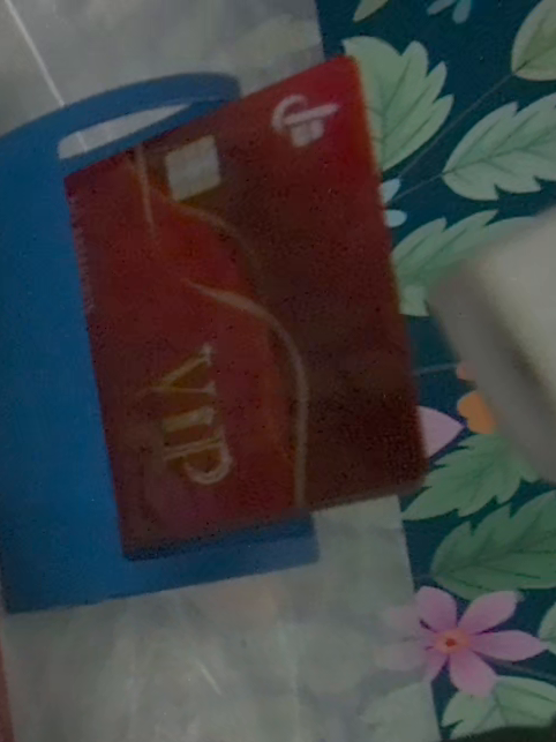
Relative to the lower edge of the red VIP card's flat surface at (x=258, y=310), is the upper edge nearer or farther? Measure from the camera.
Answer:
Farther.
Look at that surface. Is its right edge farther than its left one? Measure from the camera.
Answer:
Yes.
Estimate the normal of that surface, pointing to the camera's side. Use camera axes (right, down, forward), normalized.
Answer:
(0.20, -0.20, -0.96)
